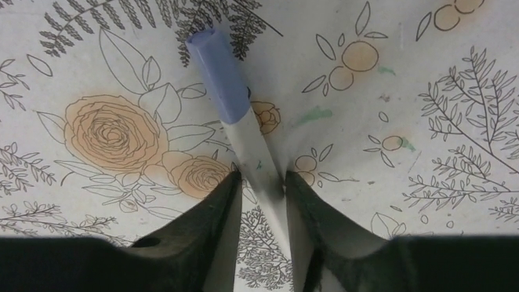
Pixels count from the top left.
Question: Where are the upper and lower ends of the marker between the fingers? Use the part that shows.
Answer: 202,30 and 293,255

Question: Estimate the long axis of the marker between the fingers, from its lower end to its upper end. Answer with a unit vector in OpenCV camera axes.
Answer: [-0.27, -0.72, -0.64]

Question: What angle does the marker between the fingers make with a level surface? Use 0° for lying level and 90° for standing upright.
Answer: 2°.

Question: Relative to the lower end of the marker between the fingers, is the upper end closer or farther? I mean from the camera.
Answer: Closer.

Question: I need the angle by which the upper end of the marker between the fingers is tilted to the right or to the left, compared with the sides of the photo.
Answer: Left by 22°.

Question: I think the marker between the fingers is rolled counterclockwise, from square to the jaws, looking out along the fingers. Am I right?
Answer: Yes.

